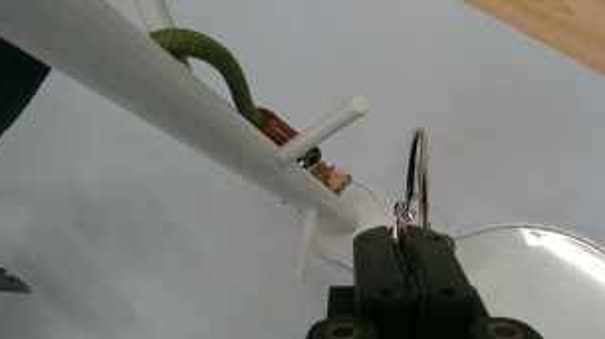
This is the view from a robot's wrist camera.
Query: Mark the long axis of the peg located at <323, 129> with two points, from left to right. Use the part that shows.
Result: <279, 159> and <368, 99>
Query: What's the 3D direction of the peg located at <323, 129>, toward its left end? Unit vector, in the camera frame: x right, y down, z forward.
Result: (-0.57, 0.35, 0.74)
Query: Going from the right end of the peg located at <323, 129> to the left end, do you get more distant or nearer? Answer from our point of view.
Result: More distant
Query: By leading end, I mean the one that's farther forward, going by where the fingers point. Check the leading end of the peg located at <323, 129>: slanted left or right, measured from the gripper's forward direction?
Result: Left
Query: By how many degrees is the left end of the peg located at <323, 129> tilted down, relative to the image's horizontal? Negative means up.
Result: 34
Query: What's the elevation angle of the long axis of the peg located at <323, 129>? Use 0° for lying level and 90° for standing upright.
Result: 32 deg
